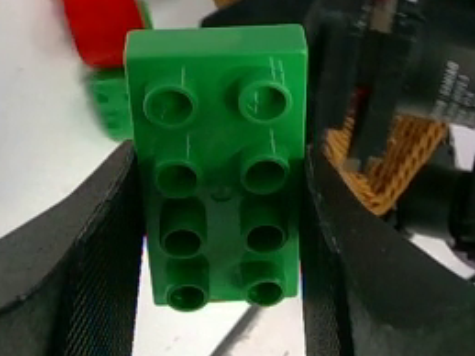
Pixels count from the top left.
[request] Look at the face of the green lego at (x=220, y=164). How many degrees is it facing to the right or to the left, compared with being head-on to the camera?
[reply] 0 degrees
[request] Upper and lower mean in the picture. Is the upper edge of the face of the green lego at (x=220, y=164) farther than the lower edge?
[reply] No
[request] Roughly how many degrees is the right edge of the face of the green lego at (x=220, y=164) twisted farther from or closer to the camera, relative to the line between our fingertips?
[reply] Farther by 3 degrees
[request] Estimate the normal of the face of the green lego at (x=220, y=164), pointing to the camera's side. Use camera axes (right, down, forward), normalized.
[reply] [0.02, 0.62, -0.79]
